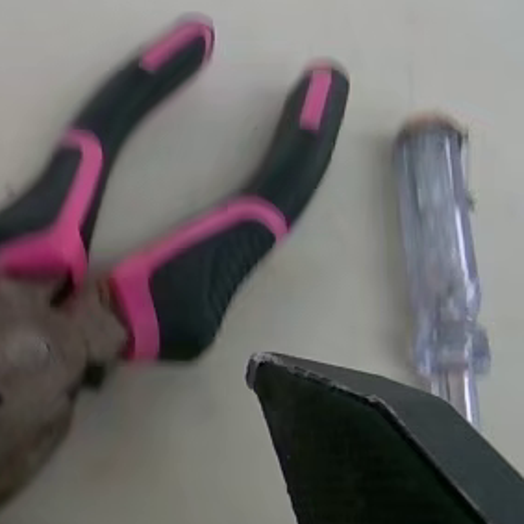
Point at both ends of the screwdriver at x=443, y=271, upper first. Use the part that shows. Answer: x=430, y=114 and x=455, y=426
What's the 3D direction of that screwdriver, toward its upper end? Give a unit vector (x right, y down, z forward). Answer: [0.05, -0.73, 0.68]
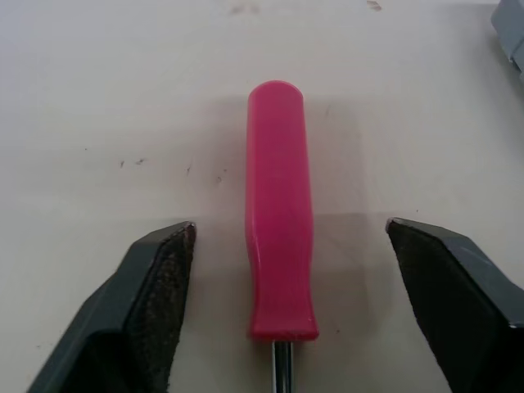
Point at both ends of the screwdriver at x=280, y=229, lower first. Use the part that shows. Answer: x=287, y=392 and x=273, y=81
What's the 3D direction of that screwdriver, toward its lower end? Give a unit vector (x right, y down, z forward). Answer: [0.02, 0.91, -0.41]
